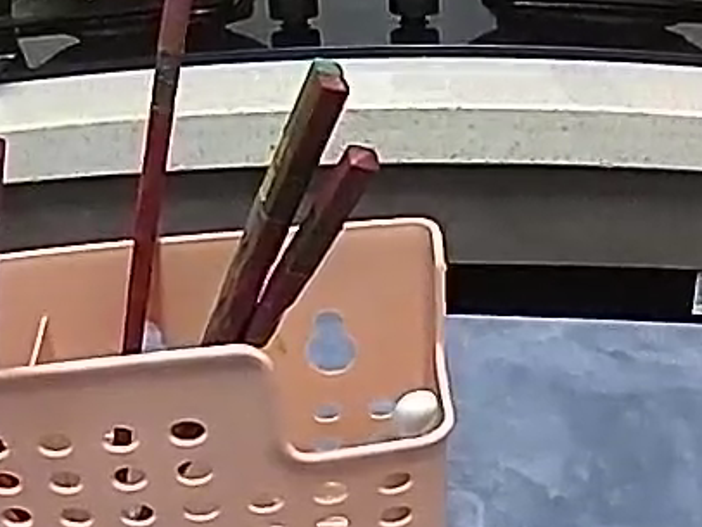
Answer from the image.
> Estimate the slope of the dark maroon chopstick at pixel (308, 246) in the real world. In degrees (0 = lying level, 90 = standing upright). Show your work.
Ends: upper (368, 147); lower (248, 345)
Axis, lower to upper (right, down, forward): (0.40, -0.60, -0.69)
Up: (-0.05, -0.87, -0.49)
Result: 58 deg
